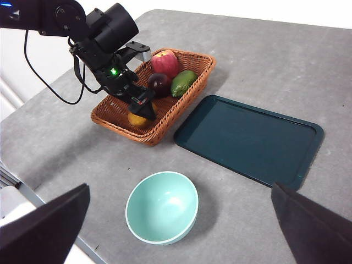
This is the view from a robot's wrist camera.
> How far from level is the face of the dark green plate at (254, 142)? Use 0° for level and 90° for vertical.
0 degrees.
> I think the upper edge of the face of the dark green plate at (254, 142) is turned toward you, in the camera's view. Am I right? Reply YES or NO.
NO
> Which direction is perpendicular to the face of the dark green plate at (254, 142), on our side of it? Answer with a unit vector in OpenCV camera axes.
[-0.23, -0.63, -0.74]
